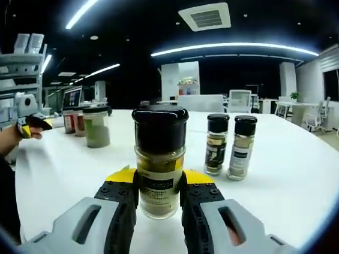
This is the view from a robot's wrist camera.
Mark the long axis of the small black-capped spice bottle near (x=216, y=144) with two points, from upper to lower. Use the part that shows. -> (x=218, y=114) and (x=211, y=175)
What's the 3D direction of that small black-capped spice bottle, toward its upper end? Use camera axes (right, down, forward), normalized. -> x=-0.01, y=-0.97, z=-0.24
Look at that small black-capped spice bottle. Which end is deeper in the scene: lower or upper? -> Lower
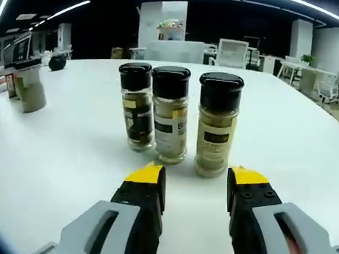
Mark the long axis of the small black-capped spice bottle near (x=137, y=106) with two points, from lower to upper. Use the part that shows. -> (x=143, y=150) and (x=135, y=62)
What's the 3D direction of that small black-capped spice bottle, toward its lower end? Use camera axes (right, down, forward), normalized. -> x=0.02, y=0.87, z=0.50
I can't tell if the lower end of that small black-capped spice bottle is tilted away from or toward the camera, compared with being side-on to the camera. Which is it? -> Away
